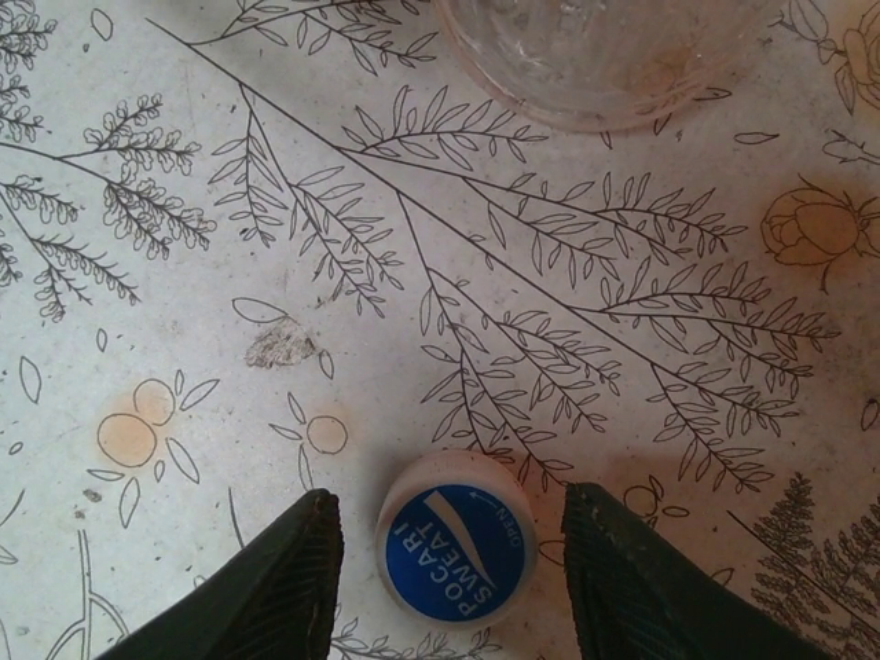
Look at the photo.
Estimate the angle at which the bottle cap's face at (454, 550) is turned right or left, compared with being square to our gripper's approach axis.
left by 2°
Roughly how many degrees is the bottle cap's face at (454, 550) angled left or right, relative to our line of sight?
left by 1°
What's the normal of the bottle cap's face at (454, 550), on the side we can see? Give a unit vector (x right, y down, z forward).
(-0.04, 0.00, -1.00)
